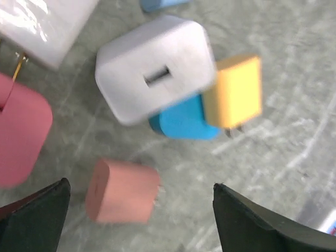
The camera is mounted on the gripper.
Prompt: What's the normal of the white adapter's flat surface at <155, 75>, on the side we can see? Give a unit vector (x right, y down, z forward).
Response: x=0.21, y=0.35, z=-0.91

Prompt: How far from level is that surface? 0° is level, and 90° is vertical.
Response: 23°

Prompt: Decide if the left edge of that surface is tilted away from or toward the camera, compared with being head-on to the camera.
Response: toward

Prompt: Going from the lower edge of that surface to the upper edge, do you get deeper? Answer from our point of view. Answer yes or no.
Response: no

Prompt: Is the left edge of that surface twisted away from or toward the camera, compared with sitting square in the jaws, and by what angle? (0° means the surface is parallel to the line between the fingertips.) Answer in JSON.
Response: {"direction": "toward", "degrees": 9}

